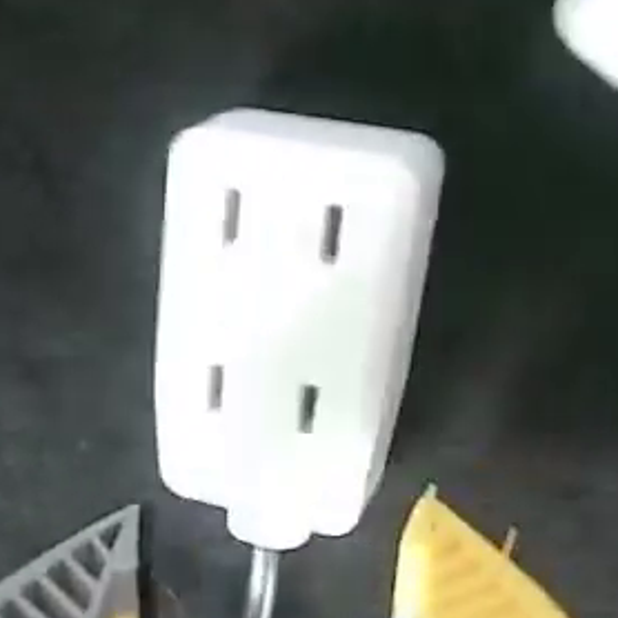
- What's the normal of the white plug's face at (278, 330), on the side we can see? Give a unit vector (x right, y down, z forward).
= [-0.27, 0.27, -0.93]
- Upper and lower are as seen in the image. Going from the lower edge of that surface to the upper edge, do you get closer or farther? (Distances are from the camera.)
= closer
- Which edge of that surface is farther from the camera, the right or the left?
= left
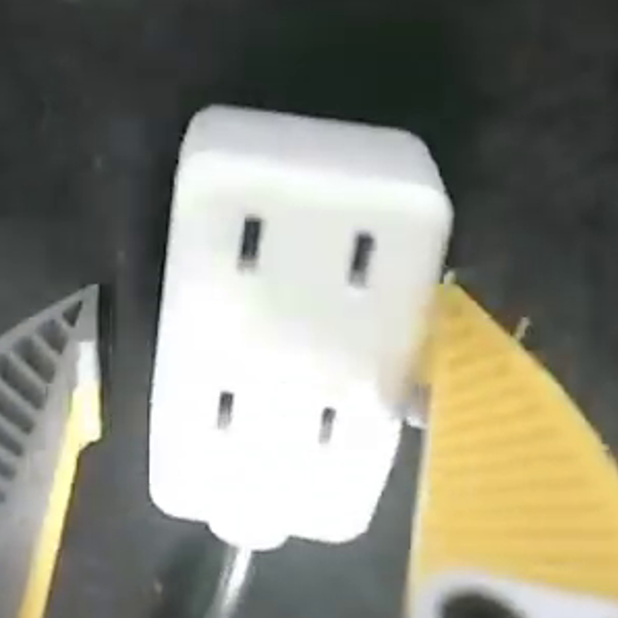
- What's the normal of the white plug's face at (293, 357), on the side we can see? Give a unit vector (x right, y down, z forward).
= [-0.01, 0.56, -0.83]
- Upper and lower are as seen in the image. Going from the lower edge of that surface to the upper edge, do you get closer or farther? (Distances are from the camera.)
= closer
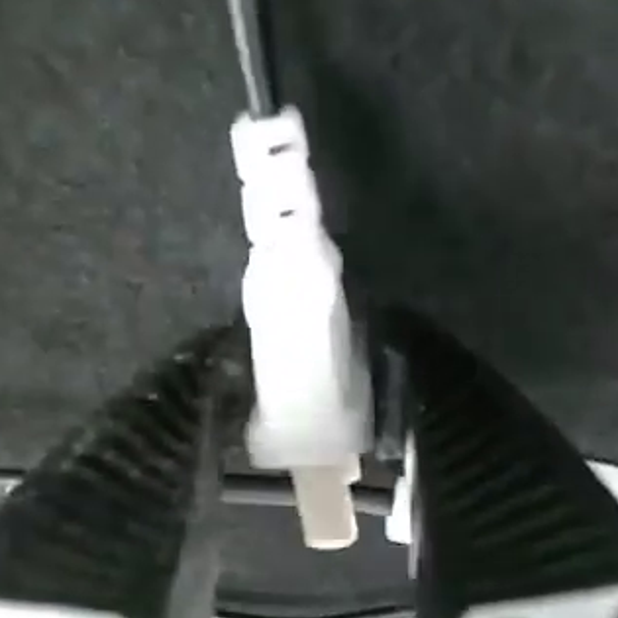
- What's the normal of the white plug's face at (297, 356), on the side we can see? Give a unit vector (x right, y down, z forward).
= [-0.08, 0.51, -0.86]
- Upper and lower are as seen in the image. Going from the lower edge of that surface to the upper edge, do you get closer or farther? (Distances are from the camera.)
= closer
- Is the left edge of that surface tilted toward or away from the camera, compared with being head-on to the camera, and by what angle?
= away by 6°
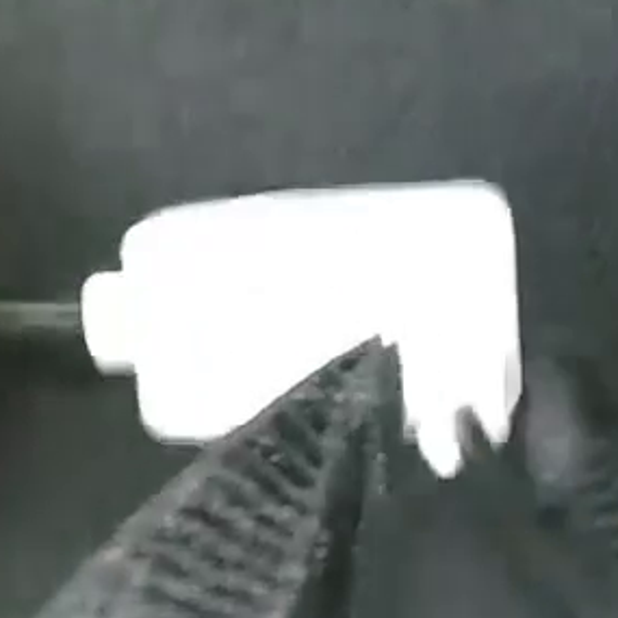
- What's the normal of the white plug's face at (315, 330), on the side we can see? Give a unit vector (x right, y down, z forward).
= [-0.34, 0.08, -0.94]
